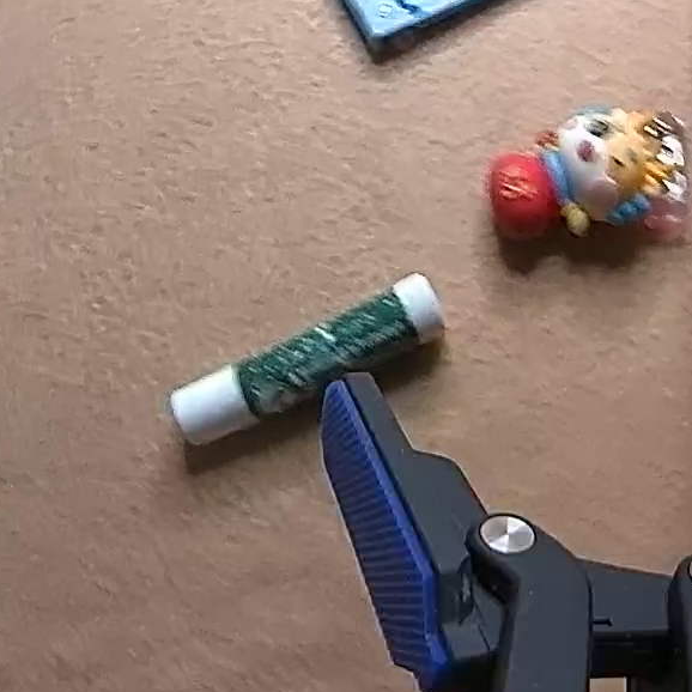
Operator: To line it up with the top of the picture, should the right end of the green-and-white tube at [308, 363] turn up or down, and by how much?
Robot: Turn it 27° down.
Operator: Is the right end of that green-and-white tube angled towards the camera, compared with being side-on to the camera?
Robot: Yes.
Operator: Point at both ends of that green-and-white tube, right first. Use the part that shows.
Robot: [436, 295] and [178, 426]
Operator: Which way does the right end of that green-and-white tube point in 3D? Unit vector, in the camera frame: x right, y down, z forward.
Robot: [0.89, -0.45, -0.10]
